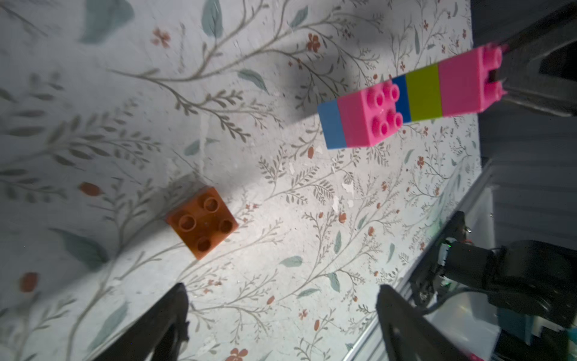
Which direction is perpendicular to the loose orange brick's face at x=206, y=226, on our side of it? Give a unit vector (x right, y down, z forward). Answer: [0.41, -0.13, -0.90]
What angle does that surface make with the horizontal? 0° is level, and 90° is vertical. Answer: 14°
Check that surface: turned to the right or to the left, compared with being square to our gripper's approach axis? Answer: right
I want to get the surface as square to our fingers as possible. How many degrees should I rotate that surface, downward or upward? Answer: turn it down by 35°
